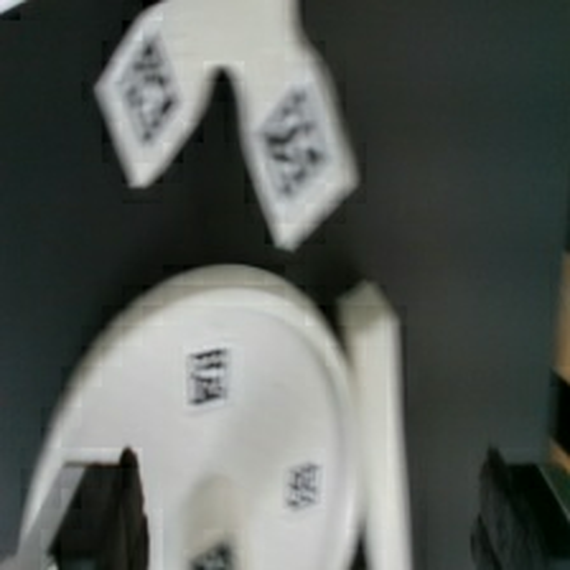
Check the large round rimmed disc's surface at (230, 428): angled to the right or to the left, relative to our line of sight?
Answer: to the right
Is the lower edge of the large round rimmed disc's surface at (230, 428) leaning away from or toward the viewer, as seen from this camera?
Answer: away from the viewer
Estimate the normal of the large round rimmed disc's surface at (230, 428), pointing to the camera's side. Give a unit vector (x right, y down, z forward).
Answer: (0.29, 0.43, -0.85)
